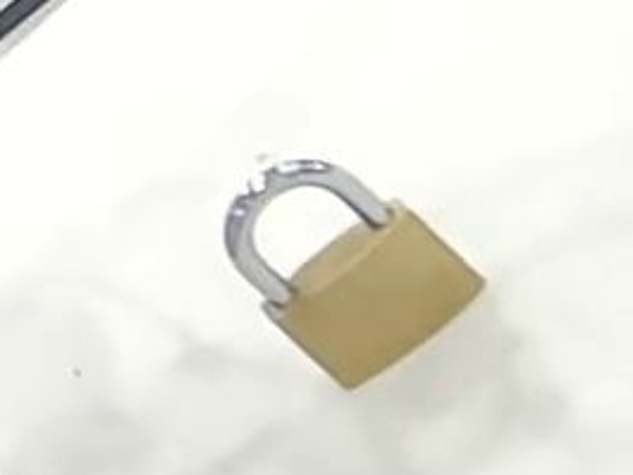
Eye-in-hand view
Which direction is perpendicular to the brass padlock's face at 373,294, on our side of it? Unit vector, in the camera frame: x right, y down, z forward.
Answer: [0.28, 0.41, -0.87]
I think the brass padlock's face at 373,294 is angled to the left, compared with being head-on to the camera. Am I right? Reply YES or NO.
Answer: NO
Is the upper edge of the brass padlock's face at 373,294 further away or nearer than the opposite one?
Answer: Nearer
